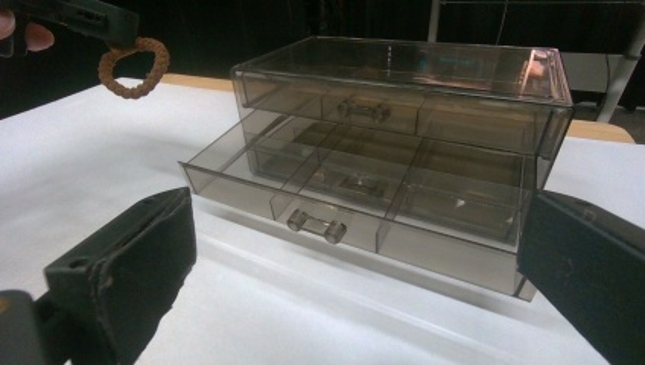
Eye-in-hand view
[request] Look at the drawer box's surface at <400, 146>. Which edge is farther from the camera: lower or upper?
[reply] The lower edge
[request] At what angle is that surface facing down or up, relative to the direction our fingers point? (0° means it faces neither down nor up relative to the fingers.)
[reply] Down by 15°
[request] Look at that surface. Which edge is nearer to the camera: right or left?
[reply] The right edge
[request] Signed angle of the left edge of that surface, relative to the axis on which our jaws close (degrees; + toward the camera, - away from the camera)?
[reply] -27
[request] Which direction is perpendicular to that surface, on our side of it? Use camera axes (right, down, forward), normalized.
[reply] x=-0.45, y=0.49, z=-0.75
